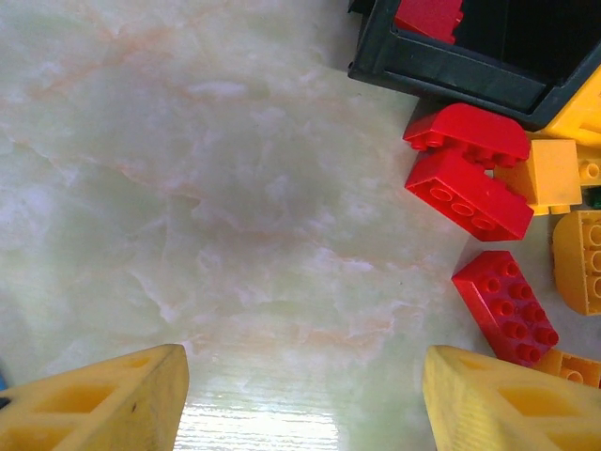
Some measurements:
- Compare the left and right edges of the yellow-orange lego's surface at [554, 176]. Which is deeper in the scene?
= right
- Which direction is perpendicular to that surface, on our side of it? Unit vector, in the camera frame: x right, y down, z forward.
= x=0.23, y=-0.06, z=-0.97
